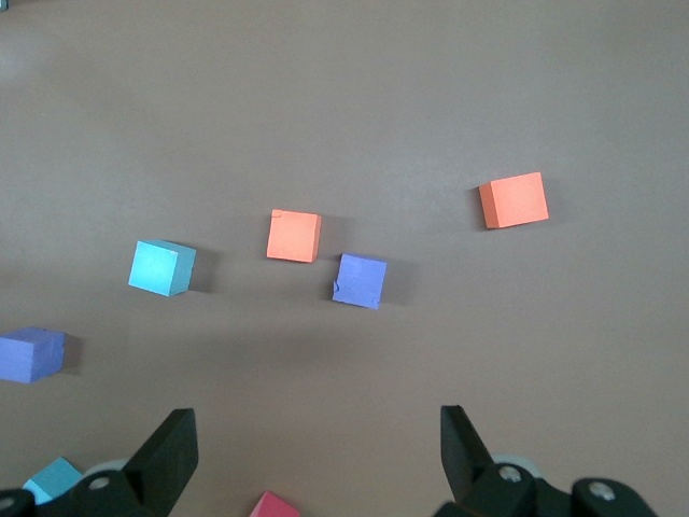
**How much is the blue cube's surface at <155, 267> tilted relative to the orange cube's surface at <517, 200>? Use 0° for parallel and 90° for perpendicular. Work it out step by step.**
Normal (right, down, forward): (-0.06, 0.05, -1.00)
Other normal: (-0.08, 0.06, -0.99)
Result: 2 degrees.

